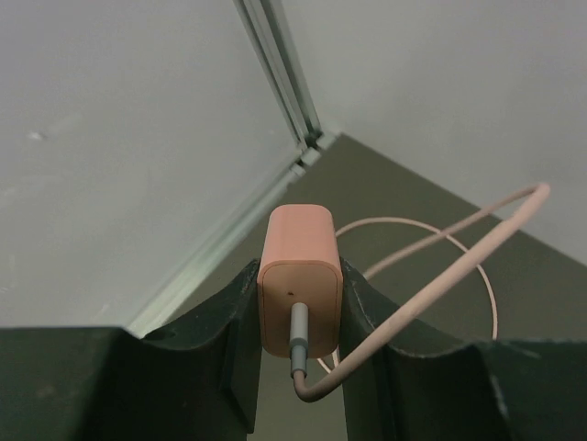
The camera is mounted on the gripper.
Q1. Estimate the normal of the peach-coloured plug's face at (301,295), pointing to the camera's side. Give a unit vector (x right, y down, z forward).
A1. x=-0.06, y=0.34, z=-0.94

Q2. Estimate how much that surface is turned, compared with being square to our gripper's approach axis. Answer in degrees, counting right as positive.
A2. -2

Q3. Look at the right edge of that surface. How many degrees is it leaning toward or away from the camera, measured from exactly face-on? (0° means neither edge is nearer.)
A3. toward the camera by 3 degrees

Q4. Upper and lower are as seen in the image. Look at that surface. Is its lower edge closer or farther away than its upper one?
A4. farther away

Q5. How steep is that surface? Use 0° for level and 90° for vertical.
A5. 49 degrees

